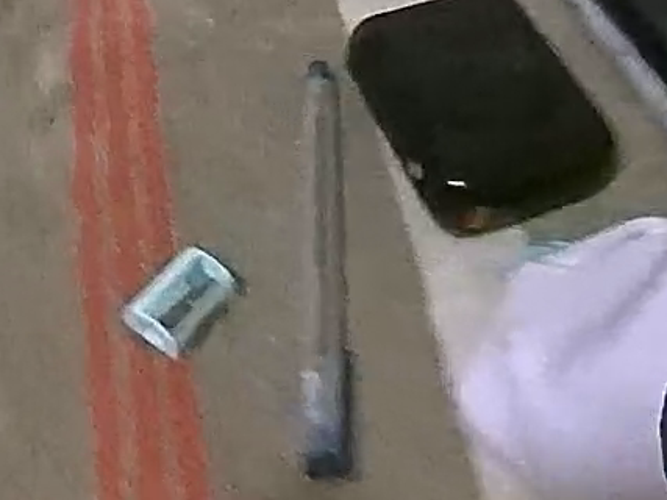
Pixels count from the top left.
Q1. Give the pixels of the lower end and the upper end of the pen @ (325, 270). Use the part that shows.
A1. (328, 479) and (320, 61)

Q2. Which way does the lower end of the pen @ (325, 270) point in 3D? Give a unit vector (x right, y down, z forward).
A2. [0.02, 0.82, -0.57]

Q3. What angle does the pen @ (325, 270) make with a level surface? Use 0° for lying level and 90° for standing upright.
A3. 2 degrees.

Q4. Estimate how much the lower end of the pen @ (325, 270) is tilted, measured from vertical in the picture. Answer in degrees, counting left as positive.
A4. -1

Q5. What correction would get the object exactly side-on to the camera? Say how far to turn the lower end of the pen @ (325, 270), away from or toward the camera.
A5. Turn it 35 degrees away from the camera.

